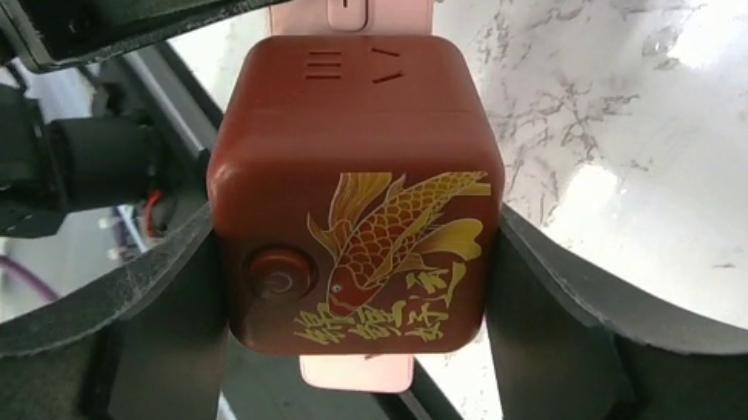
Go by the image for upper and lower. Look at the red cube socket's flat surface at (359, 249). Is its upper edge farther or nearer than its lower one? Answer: Nearer
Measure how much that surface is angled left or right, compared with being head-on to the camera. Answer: 0°
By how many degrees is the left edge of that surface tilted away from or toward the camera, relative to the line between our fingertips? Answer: 0°
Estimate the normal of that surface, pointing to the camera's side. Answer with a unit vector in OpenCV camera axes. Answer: [0.02, 0.56, -0.83]
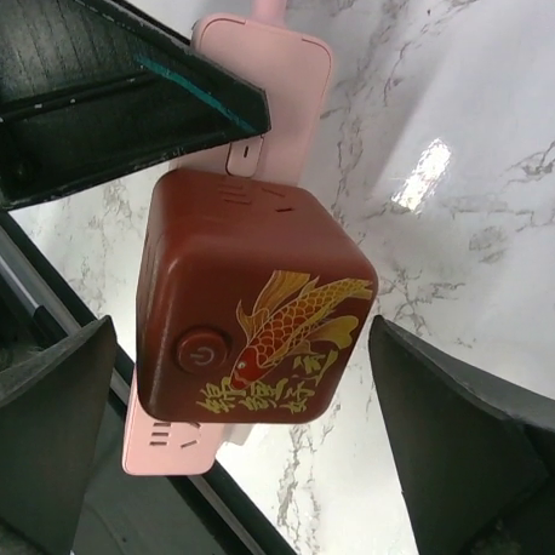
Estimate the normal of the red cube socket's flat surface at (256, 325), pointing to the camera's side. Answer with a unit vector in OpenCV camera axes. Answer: [0.24, 0.48, -0.85]
